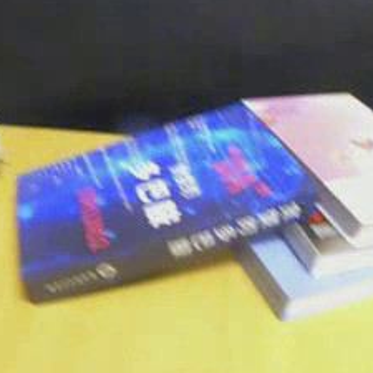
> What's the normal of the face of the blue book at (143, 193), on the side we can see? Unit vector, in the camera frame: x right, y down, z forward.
[-0.20, -0.74, -0.64]
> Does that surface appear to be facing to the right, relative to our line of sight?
no
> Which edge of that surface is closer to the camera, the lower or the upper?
lower
